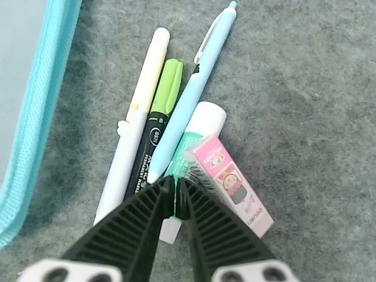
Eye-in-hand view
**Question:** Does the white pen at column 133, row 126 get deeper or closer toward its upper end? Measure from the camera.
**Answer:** Deeper

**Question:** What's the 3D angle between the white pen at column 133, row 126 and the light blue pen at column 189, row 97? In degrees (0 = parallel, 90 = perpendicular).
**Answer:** 10°

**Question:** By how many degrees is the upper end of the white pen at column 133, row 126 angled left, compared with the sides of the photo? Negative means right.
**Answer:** -17

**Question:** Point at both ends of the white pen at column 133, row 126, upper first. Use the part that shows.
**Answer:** column 163, row 28 and column 103, row 226

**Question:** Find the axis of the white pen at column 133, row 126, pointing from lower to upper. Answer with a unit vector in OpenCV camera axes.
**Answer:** (0.22, -0.93, 0.29)

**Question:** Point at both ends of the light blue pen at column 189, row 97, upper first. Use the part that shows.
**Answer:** column 232, row 0 and column 151, row 183

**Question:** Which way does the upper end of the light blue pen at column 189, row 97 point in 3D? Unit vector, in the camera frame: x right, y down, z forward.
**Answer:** (0.36, -0.86, 0.36)

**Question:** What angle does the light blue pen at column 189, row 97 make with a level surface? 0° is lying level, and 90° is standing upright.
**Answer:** 4°

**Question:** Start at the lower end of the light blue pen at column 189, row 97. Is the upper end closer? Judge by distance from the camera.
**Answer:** No

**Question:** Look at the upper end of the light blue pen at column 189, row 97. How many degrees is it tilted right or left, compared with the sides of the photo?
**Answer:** Right by 24°

